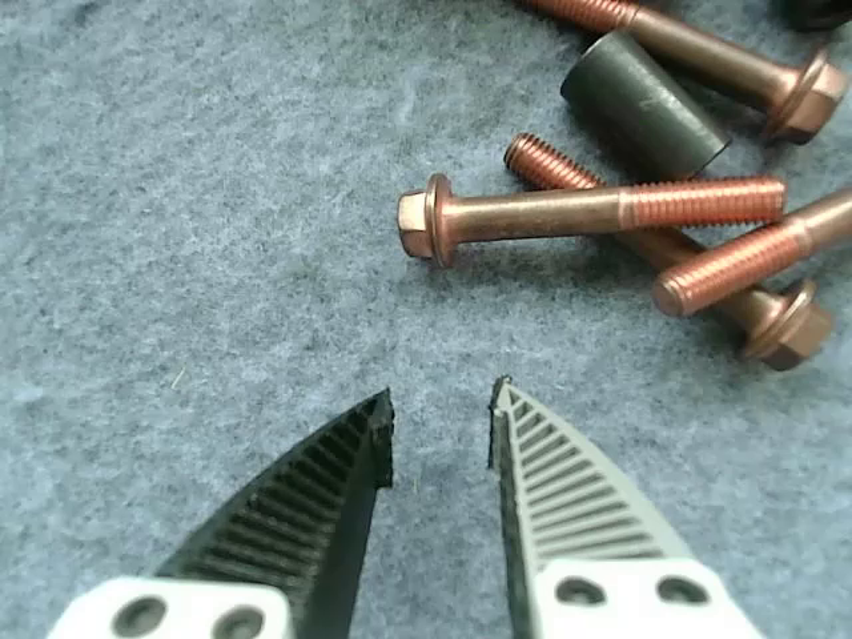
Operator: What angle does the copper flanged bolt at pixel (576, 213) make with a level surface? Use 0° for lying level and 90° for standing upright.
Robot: 6 degrees.
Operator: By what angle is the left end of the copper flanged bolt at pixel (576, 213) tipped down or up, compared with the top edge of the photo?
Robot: 4 degrees down.
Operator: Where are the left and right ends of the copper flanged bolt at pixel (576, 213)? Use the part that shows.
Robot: (398, 224) and (784, 199)
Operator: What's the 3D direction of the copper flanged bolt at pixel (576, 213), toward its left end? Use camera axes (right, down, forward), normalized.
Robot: x=-0.97, y=0.03, z=0.22
